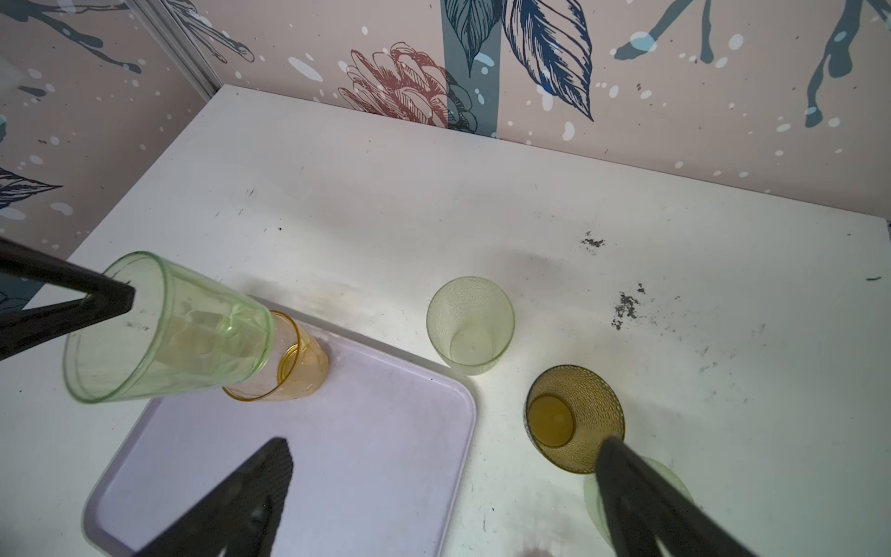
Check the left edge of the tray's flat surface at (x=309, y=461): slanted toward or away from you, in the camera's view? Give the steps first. Normal (right, down, forward): [-0.10, -0.42, -0.90]
Result: Away
